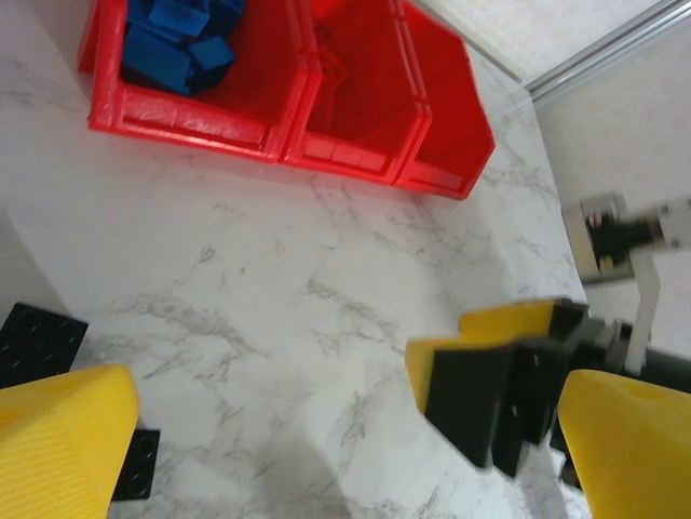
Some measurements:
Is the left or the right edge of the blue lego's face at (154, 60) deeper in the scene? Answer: the right edge
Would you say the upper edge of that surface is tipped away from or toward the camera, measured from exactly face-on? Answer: away from the camera
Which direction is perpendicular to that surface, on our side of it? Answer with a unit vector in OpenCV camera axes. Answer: x=0.65, y=-0.26, z=-0.72
